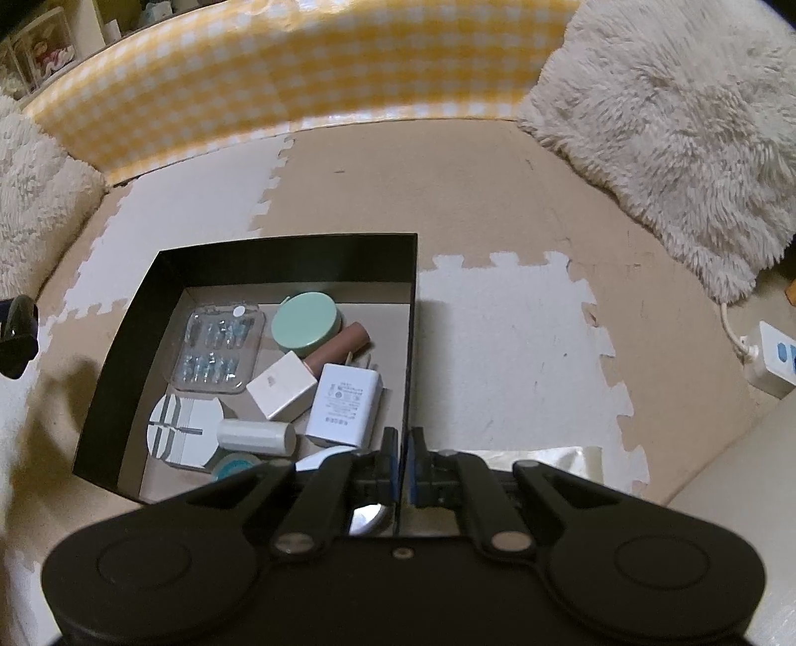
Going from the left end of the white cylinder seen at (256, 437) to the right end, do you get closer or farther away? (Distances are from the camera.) Closer
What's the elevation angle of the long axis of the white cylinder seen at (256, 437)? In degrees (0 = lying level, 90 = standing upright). 0°
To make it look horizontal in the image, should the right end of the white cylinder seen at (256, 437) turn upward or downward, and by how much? Turn it 5° up
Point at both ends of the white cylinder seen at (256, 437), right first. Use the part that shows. (296, 441) and (216, 433)
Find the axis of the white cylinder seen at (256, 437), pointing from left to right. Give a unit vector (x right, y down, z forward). x=1.00, y=-0.01, z=-0.09
